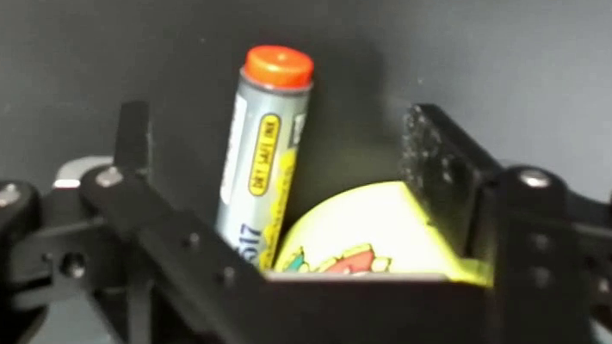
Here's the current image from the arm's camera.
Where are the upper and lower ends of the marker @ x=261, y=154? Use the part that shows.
x=279, y=46 and x=243, y=266
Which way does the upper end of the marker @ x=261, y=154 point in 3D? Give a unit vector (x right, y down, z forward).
[0.18, -0.86, -0.48]
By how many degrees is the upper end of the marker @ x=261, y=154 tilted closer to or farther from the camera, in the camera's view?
29 deg closer
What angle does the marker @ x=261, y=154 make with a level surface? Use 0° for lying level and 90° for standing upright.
0 deg
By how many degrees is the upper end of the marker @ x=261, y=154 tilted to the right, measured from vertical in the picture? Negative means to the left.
9
